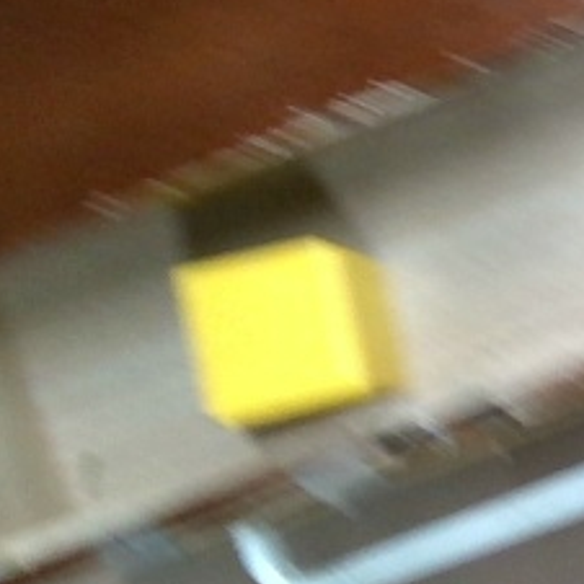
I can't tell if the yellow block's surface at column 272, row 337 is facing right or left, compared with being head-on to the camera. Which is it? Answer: Left.
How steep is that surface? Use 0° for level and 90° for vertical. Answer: 2 degrees.
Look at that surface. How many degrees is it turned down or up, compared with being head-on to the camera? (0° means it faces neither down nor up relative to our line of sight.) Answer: Up by 6 degrees.
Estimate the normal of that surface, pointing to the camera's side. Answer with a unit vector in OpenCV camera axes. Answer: [-0.41, -0.14, -0.90]
